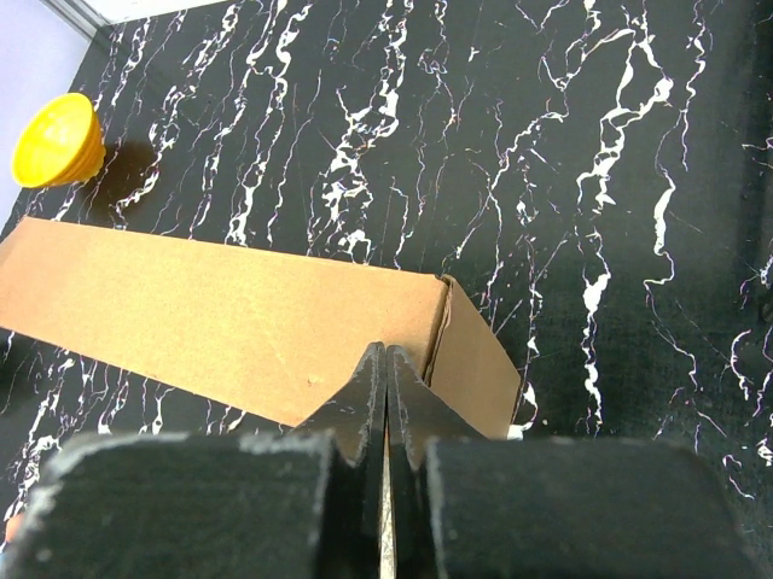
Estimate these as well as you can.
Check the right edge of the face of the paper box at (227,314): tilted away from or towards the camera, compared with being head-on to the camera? Towards the camera
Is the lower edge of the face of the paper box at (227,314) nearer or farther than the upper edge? Nearer
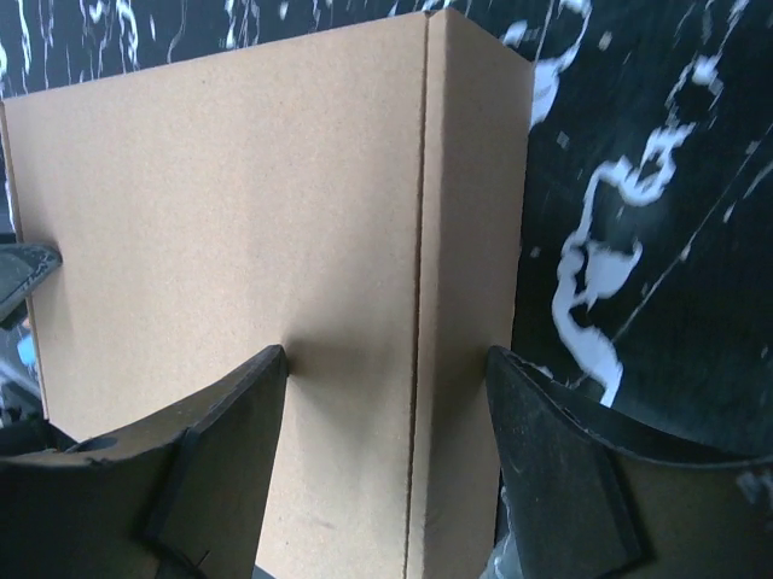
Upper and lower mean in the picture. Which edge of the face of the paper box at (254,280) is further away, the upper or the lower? The lower edge
